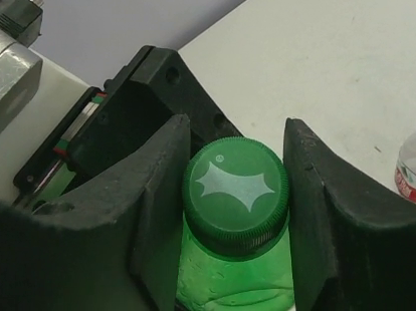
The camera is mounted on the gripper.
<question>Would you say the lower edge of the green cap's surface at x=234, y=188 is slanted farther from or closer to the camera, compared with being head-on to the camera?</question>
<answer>Closer to the camera.</answer>
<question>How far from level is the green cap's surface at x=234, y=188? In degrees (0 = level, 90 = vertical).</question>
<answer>7 deg.</answer>
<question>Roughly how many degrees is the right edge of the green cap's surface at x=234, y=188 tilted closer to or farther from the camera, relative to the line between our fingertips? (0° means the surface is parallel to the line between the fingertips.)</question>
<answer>5 deg closer to the camera.</answer>
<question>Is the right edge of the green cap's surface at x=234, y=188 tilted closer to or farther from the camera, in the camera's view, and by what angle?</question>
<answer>7 deg closer to the camera.</answer>
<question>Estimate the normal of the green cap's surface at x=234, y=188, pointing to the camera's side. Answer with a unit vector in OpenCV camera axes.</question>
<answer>(-0.16, -0.42, -0.90)</answer>
